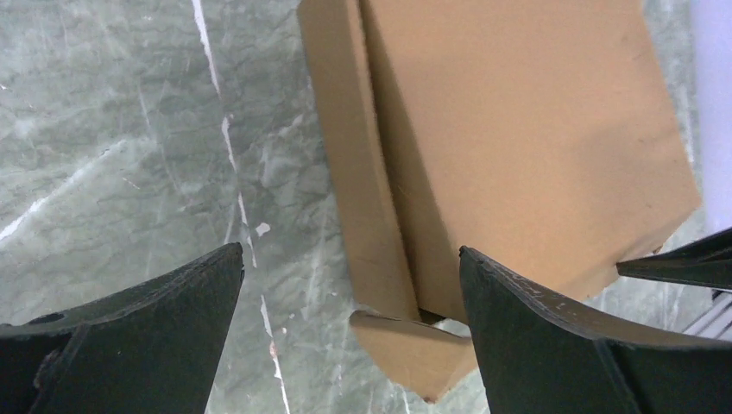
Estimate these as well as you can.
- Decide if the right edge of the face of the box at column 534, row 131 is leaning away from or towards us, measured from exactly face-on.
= Away.
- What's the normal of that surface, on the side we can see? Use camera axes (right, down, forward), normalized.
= x=0.48, y=-0.13, z=-0.87
